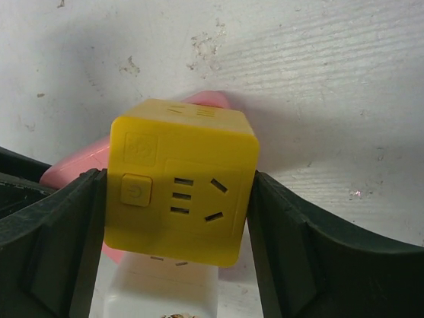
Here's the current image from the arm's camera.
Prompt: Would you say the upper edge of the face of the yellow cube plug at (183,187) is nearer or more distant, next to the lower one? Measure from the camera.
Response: Nearer.

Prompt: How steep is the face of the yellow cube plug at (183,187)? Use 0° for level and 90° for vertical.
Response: 27 degrees.

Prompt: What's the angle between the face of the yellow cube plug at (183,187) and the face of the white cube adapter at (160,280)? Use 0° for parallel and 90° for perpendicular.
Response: 83 degrees.

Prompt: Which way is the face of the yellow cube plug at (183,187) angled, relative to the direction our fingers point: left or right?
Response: Left.

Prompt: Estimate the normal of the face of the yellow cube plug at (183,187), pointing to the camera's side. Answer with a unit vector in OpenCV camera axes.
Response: [-0.04, 0.25, -0.97]

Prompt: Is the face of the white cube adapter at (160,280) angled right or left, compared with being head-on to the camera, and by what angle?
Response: 8 degrees right.

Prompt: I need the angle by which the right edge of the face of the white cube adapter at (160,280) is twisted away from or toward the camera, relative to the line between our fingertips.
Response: 7 degrees away from the camera.

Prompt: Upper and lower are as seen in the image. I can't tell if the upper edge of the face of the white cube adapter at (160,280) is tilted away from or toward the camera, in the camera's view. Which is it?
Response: Away from the camera.

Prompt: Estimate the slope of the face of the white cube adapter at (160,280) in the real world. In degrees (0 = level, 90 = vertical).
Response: 88 degrees.

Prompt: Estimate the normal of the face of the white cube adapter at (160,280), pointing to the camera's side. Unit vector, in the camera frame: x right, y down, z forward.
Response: [0.16, -0.92, -0.37]

